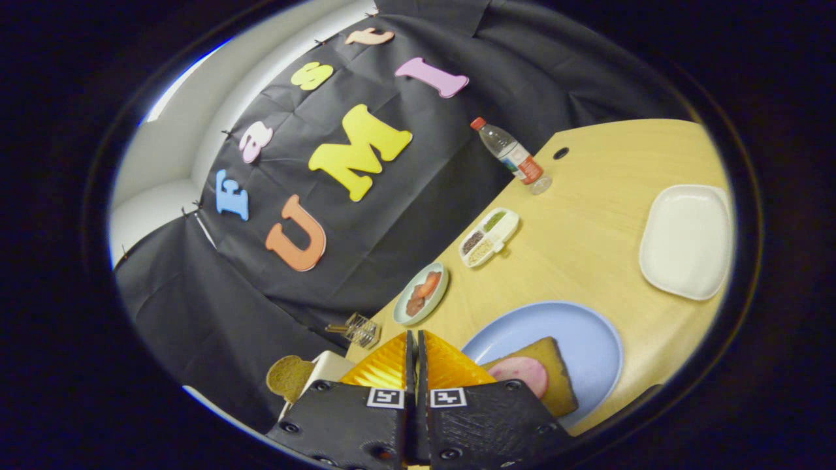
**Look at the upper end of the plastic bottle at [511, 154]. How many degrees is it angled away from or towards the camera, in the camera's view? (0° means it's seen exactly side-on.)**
3 deg towards the camera

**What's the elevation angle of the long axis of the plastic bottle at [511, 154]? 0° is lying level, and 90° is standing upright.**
80 deg

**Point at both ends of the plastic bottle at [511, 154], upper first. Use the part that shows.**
[474, 120] and [544, 191]

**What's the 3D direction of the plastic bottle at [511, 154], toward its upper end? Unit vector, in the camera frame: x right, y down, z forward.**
x=-0.68, y=-0.72, z=-0.09

